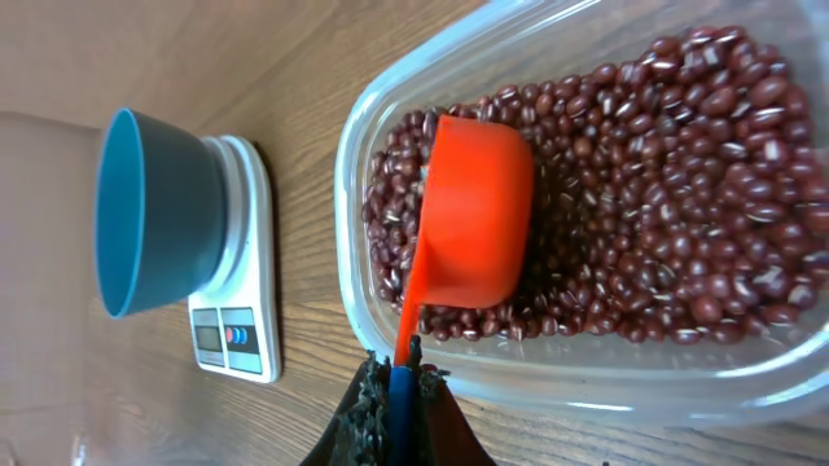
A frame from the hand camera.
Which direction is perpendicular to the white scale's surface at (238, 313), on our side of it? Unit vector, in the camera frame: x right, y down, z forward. (-0.67, 0.04, -0.74)
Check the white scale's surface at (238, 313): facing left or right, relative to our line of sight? left
